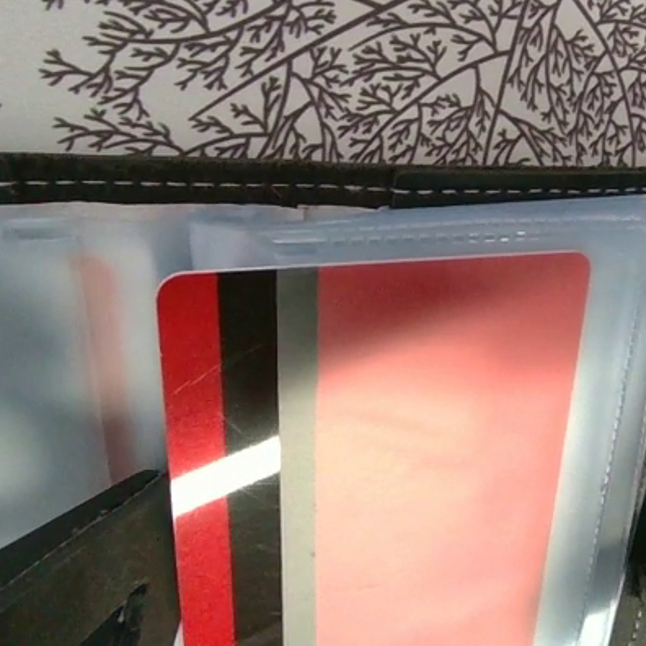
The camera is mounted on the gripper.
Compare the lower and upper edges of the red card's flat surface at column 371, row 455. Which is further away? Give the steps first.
Normal (right, down, forward): (0.17, 0.43, -0.89)
Result: Lower
